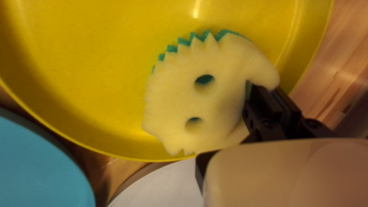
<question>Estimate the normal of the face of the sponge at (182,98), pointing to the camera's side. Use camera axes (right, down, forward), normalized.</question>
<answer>x=0.07, y=0.43, z=-0.90</answer>
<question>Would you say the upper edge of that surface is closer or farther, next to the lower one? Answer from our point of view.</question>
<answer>closer</answer>
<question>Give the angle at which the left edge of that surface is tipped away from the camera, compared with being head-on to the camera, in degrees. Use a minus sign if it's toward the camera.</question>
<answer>-4</answer>
